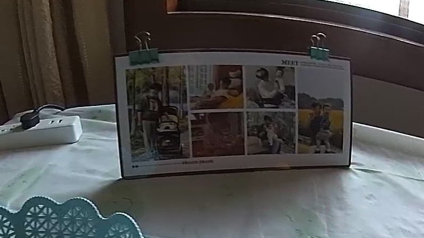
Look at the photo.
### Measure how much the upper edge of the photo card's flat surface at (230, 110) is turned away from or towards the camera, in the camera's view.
Towards the camera by 1°

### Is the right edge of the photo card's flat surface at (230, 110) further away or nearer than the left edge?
Further away

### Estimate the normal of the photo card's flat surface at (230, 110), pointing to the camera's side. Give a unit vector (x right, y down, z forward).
[0.16, 0.04, -0.99]

